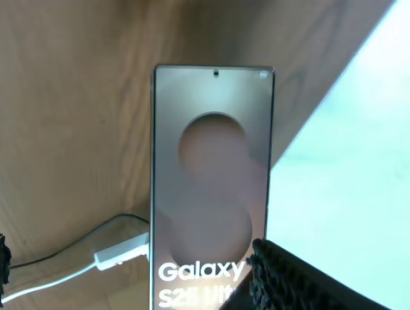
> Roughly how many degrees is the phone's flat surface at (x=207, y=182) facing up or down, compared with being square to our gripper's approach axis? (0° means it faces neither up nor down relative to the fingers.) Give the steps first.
Normal (right, down, forward): [0.34, 0.17, -0.93]
Fingers: [-0.21, -0.44, 0.87]
Result: Up by 16°.
